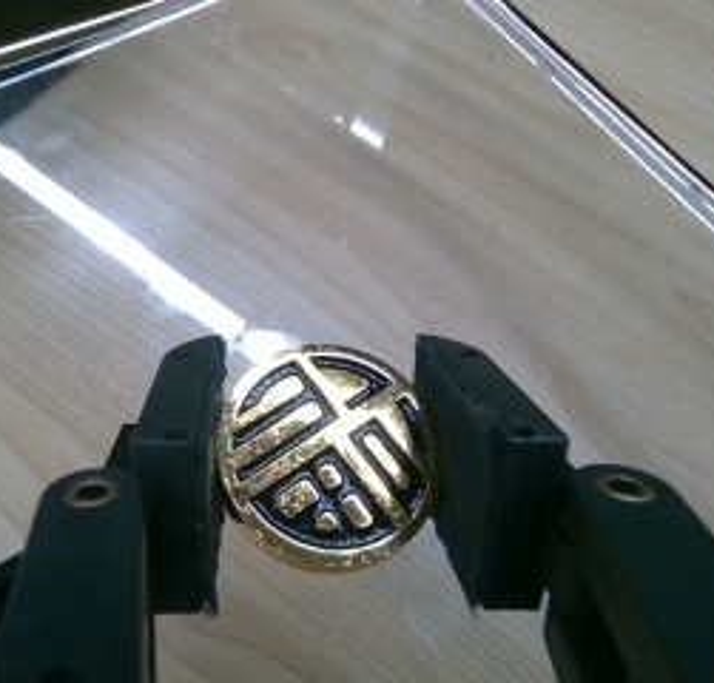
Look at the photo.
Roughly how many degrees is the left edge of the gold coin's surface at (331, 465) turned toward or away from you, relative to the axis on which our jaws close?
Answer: Away from me by 1°.
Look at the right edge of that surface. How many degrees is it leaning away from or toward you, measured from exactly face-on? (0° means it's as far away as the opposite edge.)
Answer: Away from me by 5°.
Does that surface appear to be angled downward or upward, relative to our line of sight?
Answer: Upward.
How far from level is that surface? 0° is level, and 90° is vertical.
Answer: 5°.
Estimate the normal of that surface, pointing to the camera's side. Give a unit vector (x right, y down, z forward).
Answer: (0.12, -0.44, -0.89)
